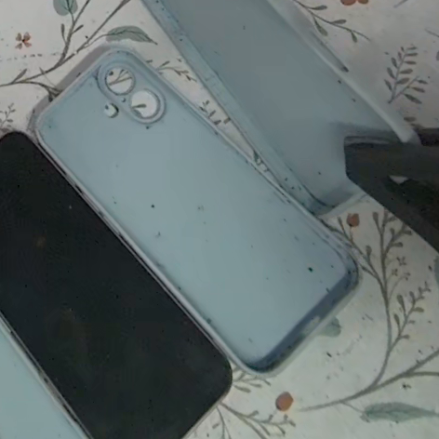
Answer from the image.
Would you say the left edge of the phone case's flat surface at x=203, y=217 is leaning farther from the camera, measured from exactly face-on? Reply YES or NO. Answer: NO
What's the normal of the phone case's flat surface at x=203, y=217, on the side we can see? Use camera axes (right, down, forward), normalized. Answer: x=0.17, y=-0.17, z=-0.97
